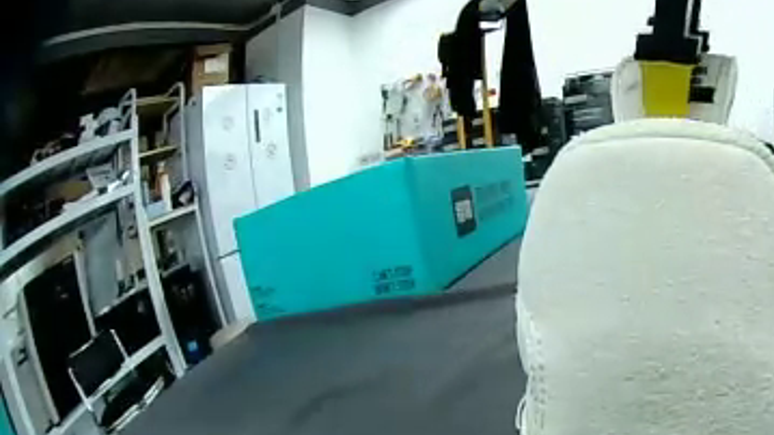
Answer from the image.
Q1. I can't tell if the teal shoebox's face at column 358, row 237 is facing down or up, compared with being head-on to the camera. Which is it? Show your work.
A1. Normal (right, down, forward): [-0.55, 0.18, -0.82]
Result: Down

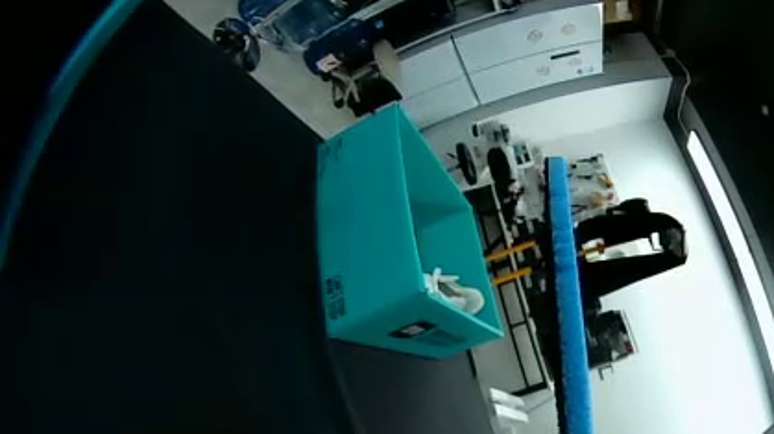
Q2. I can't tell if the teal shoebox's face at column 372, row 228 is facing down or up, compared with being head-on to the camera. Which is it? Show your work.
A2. Normal (right, down, forward): [-0.50, -0.40, -0.77]
Result: Up

